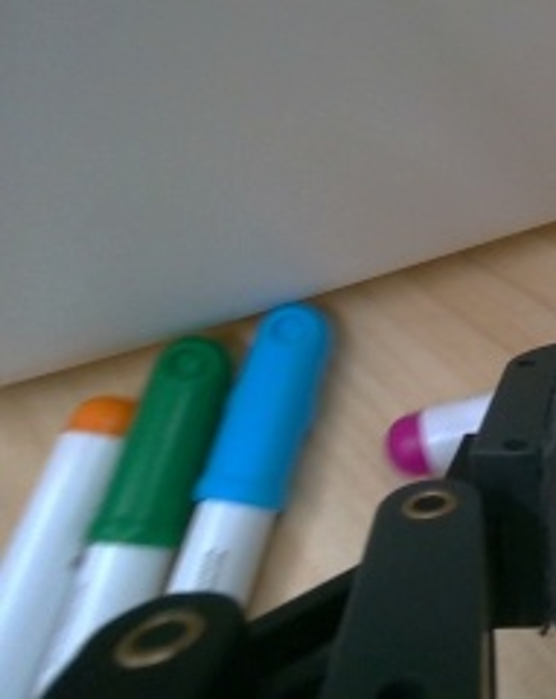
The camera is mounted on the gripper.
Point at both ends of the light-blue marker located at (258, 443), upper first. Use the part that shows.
(305, 307) and (205, 597)

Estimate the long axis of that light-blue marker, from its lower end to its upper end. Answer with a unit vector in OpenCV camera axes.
[0.29, -0.93, 0.24]

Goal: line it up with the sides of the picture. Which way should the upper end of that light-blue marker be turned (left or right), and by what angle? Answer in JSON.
{"turn": "left", "degrees": 19}

